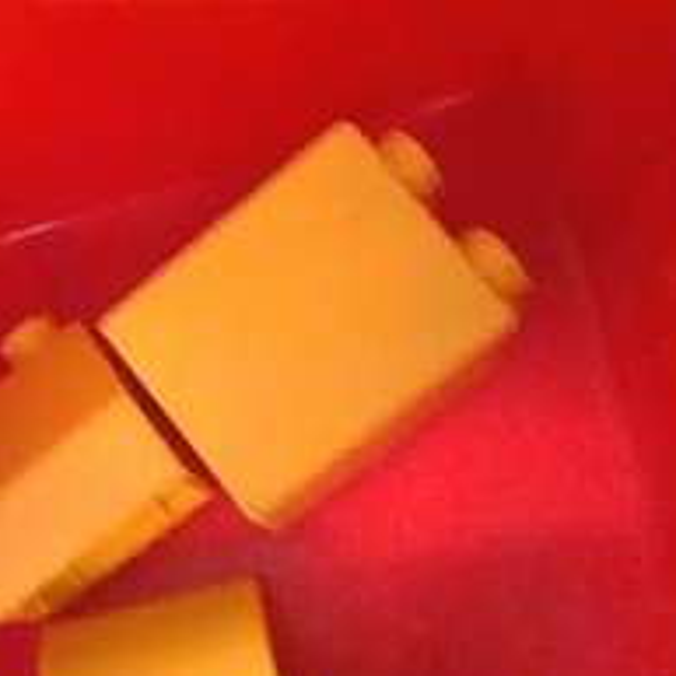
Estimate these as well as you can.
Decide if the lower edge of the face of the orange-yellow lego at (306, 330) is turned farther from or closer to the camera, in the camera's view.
Closer.
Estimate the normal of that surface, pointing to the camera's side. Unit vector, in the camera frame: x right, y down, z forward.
x=-0.01, y=-0.15, z=-0.99
